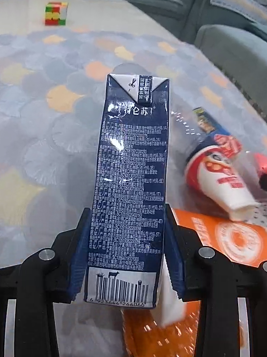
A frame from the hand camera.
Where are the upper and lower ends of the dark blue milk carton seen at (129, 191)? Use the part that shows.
(137, 75) and (119, 306)

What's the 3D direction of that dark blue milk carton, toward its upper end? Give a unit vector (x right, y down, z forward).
x=0.07, y=-0.99, z=0.13

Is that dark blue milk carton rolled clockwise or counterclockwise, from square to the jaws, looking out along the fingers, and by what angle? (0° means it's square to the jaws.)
5° CW

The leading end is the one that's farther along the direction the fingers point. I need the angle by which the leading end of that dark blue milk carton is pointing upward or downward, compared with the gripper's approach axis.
62° up

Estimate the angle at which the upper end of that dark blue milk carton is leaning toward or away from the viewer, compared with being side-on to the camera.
6° away

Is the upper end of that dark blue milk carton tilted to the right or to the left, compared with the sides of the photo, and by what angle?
5° right

